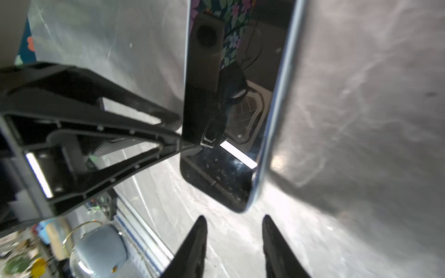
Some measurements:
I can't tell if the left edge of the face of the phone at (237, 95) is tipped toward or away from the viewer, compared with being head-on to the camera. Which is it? Away
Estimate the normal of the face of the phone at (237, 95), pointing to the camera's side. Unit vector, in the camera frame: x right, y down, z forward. [-0.53, 0.25, -0.81]
